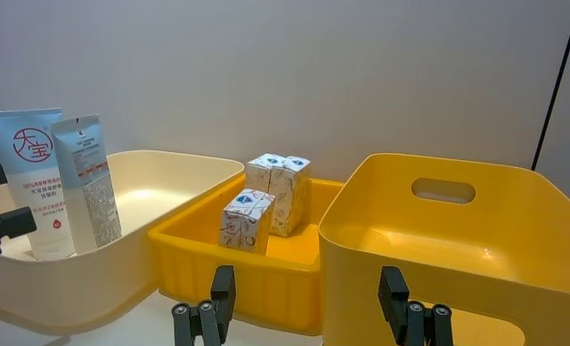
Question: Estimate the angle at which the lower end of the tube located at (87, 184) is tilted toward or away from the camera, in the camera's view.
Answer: 10° away.

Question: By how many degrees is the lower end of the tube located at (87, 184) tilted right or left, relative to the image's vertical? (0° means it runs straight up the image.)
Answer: 12° right.

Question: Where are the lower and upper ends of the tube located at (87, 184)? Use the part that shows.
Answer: (101, 249) and (73, 116)

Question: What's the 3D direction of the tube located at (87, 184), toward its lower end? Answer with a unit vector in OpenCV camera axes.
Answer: (0.05, 0.98, 0.20)

